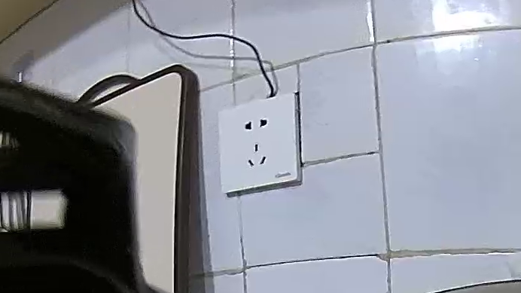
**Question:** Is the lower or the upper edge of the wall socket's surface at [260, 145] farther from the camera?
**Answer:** upper

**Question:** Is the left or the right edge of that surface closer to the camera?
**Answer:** right

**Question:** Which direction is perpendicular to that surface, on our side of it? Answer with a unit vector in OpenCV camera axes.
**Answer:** (-0.53, -0.15, -0.83)

